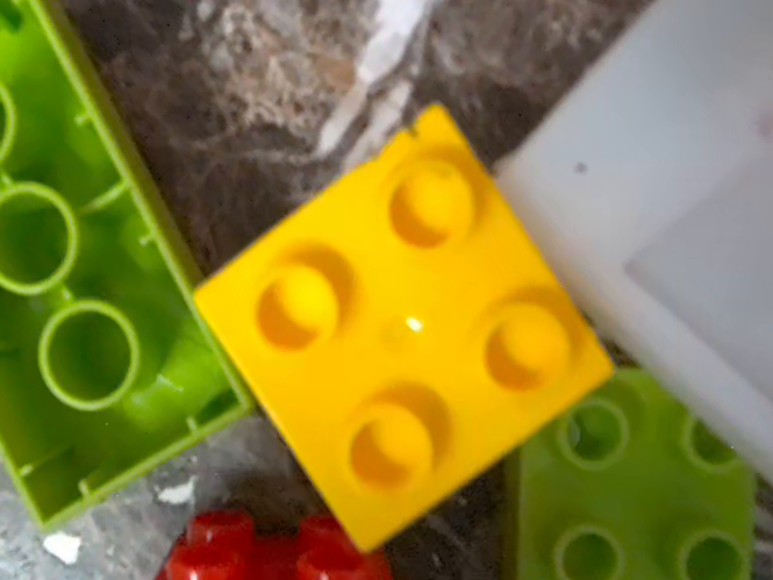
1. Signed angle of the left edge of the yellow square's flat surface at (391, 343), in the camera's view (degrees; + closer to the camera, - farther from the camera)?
6
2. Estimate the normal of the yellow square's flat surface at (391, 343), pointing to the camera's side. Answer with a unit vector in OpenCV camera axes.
[0.09, -0.02, -1.00]
